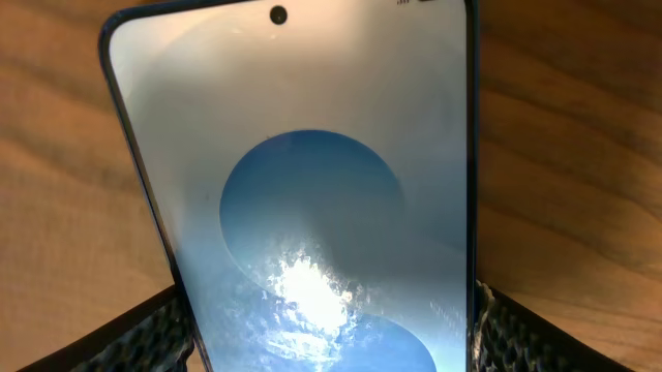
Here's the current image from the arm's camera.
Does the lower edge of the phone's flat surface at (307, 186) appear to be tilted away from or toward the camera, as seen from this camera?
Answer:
Away.
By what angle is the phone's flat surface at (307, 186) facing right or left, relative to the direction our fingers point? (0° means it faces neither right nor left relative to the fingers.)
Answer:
0°.
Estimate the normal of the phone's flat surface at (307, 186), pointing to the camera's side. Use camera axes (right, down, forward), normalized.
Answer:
x=-0.02, y=0.26, z=-0.96
